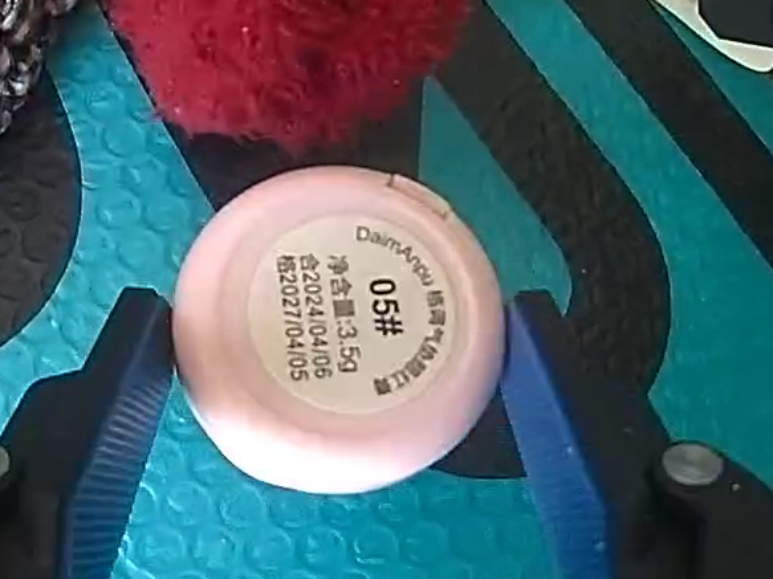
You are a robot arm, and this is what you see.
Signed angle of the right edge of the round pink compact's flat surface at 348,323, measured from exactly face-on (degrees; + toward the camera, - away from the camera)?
-8
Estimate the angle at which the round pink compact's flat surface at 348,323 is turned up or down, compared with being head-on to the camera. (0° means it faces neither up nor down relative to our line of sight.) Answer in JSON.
{"direction": "up", "degrees": 15}
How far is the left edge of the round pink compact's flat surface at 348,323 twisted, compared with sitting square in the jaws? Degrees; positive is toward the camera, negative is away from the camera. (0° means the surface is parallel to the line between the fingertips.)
6
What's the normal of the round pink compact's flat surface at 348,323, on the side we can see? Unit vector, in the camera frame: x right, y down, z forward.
x=0.17, y=-0.30, z=-0.94
